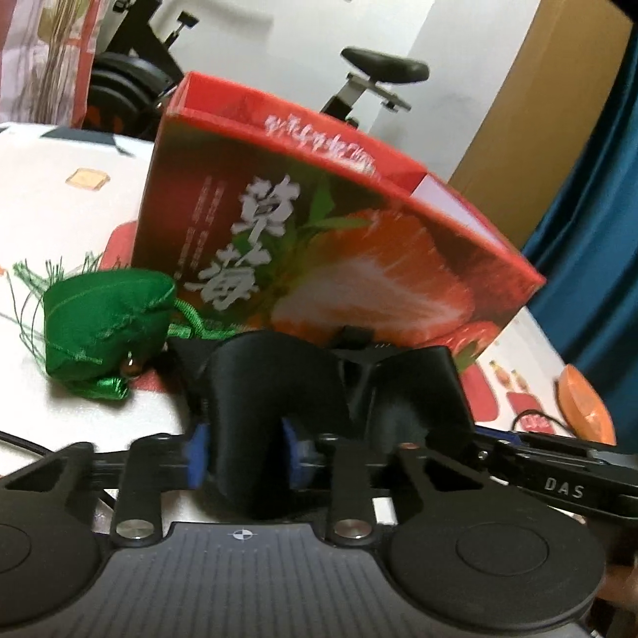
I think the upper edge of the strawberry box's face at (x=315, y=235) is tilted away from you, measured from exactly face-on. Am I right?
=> no
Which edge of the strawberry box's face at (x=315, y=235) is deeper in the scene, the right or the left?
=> the right edge
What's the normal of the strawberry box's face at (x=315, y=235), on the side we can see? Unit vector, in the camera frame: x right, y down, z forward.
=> [0.22, 0.68, -0.70]
